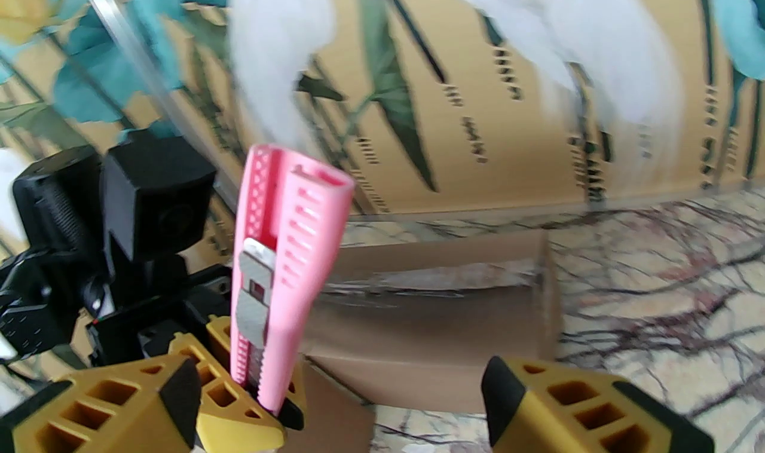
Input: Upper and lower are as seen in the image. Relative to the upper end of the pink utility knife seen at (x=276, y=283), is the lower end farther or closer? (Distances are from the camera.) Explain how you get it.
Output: Ends: lower (x=251, y=409); upper (x=306, y=152)
Axis, upper to lower (right, down, forward): x=-0.29, y=0.83, z=0.48
Result: farther
